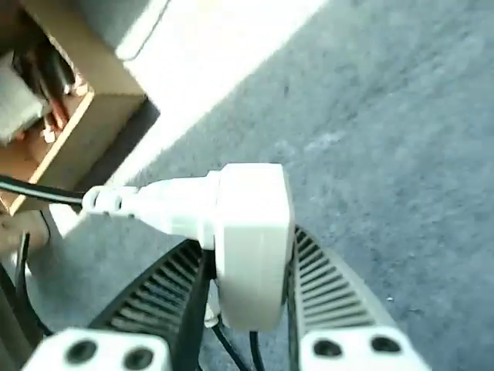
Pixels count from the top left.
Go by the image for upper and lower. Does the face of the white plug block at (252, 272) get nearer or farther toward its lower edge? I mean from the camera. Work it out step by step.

Normal (right, down, forward): [-0.07, 0.49, -0.87]
Result: farther

